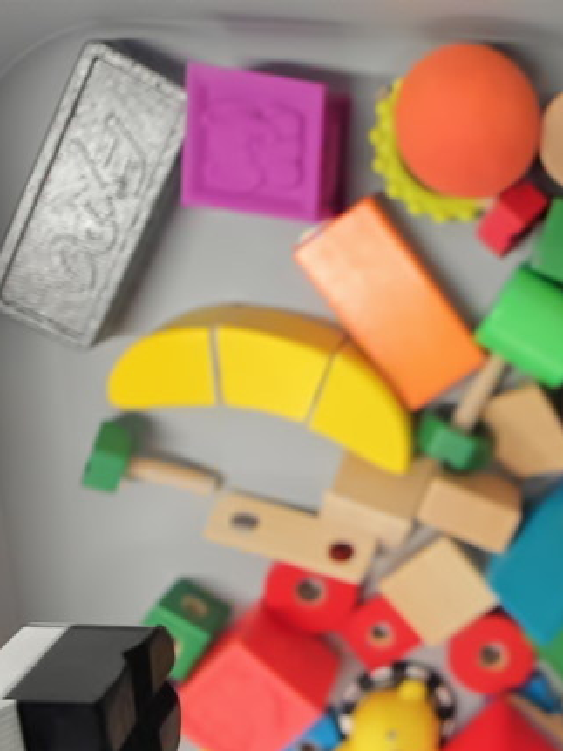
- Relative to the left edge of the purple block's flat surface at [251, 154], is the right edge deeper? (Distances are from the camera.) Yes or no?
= No.
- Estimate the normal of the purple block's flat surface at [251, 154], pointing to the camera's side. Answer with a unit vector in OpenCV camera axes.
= [-0.23, 0.21, -0.95]
